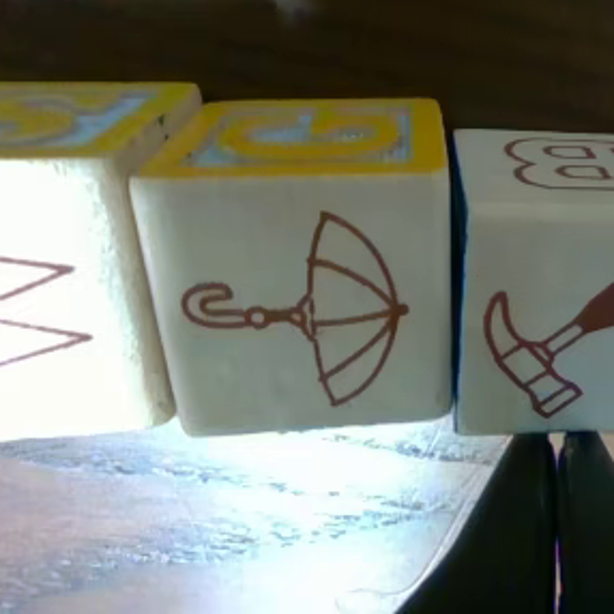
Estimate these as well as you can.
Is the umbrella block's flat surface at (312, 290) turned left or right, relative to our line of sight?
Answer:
Left
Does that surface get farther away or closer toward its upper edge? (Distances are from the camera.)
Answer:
Closer
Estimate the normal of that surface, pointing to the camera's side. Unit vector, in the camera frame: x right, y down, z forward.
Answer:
(-0.14, 0.48, -0.86)
